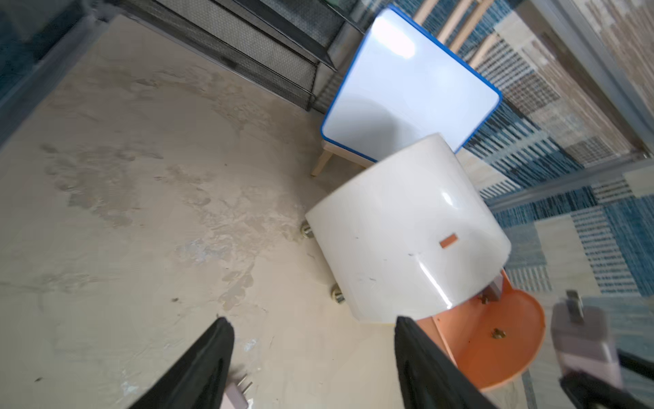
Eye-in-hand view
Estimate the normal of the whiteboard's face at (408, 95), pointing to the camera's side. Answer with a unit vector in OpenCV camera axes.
[0.07, 0.66, -0.75]

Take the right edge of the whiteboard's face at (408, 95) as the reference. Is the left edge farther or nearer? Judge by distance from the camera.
Nearer.

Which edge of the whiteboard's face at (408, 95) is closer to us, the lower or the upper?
Upper.

